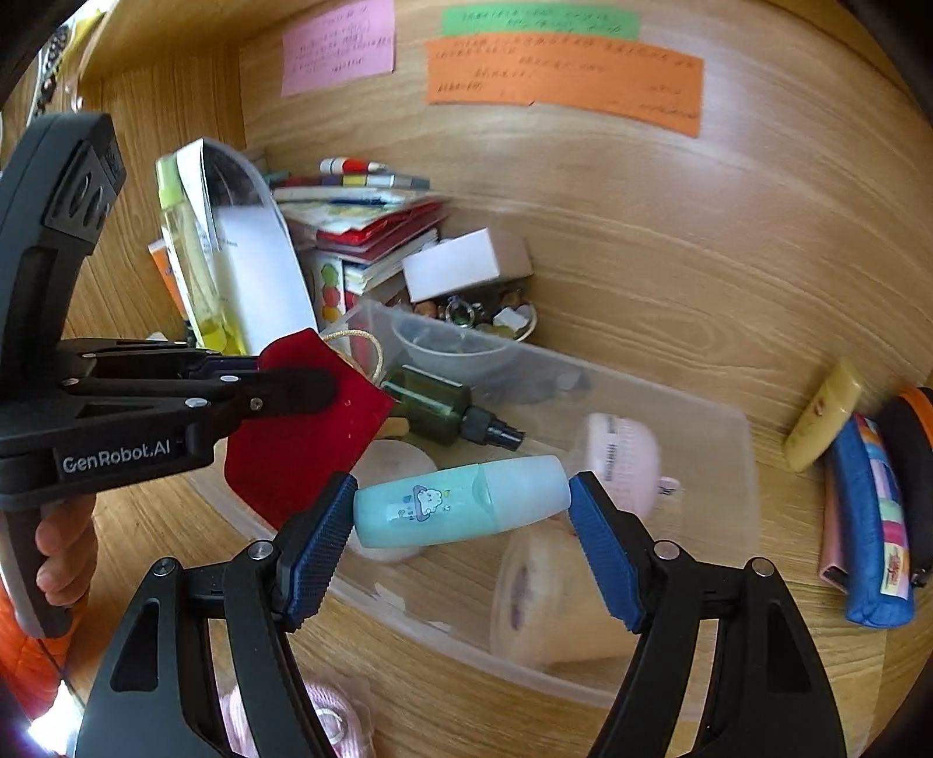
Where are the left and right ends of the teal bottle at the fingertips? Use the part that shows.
352,524 and 568,478
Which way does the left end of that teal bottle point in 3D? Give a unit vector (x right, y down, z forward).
x=-0.97, y=0.17, z=-0.15
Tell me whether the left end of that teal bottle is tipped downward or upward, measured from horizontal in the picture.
Down
